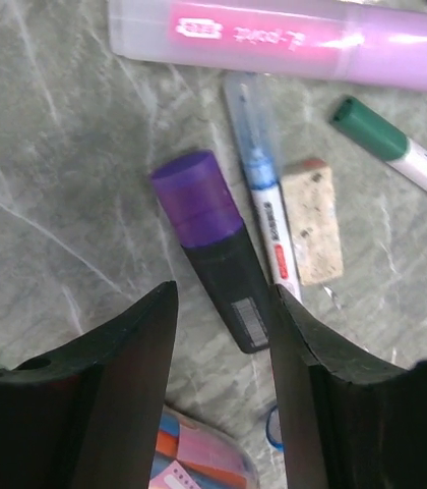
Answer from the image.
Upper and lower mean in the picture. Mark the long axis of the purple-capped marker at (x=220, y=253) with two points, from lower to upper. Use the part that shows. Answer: (x=265, y=348) and (x=176, y=158)
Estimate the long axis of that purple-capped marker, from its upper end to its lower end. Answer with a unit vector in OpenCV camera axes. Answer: (0.36, 0.76, 0.54)
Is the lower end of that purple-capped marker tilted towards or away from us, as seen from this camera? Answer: away
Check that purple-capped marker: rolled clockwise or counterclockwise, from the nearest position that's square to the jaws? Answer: CCW
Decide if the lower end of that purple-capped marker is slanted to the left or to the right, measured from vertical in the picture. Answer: right
